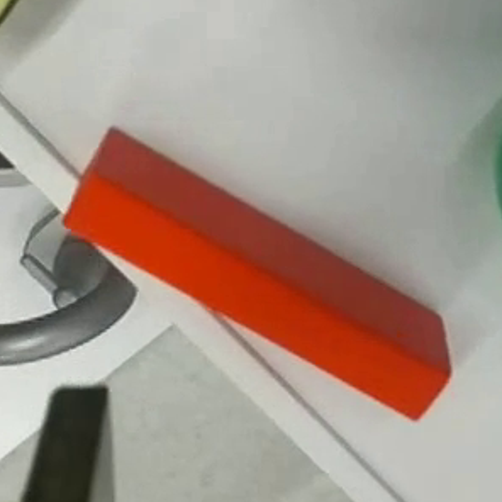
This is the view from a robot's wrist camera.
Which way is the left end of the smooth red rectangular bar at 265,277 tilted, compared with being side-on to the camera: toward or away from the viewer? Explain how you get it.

Ends: left 82,176; right 449,380
Axis, right to left (right, down, forward): [-0.86, -0.48, -0.14]
Result: Toward.

